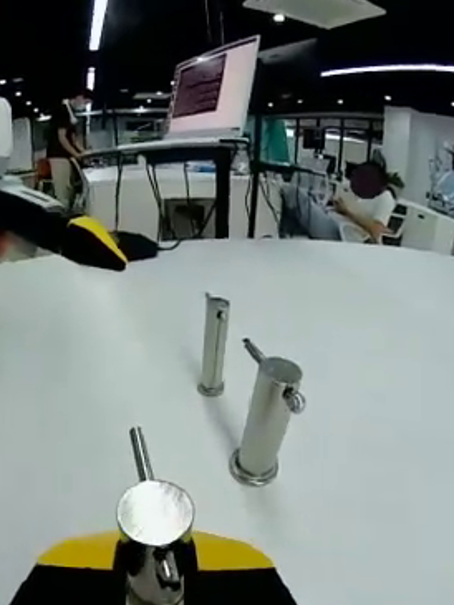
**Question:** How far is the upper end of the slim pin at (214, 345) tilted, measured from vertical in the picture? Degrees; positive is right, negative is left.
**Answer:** 4

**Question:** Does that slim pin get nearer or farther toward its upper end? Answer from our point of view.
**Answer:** Nearer.

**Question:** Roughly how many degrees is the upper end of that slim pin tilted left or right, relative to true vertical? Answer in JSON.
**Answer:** {"direction": "left", "degrees": 1}

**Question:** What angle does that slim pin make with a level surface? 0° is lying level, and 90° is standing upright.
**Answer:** 88 degrees.

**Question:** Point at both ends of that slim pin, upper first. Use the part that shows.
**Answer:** (217, 295) and (210, 395)

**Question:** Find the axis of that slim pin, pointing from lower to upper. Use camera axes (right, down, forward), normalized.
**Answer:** x=0.08, y=-0.90, z=-0.43

